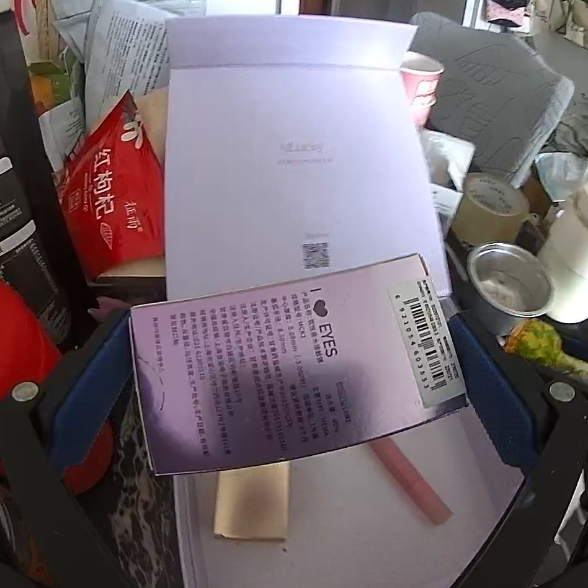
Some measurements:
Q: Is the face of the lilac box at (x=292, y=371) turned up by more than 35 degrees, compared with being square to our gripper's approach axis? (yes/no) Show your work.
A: Normal (right, down, forward): x=0.05, y=-0.27, z=-0.96
Fingers: x=-0.02, y=-0.49, z=0.87
Result: yes
